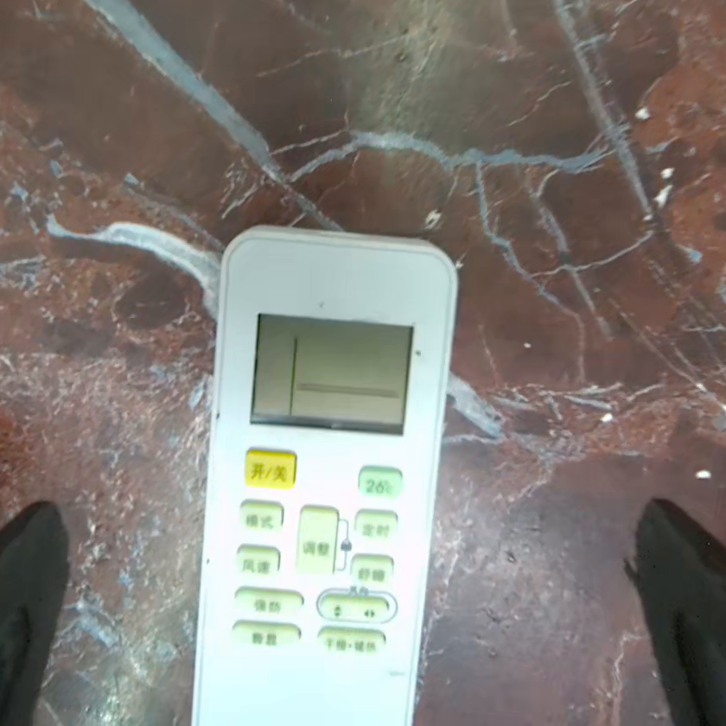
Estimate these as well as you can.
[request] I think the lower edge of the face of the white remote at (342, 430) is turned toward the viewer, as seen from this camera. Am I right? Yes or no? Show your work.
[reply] Normal (right, down, forward): x=0.01, y=0.35, z=-0.94
Result: no
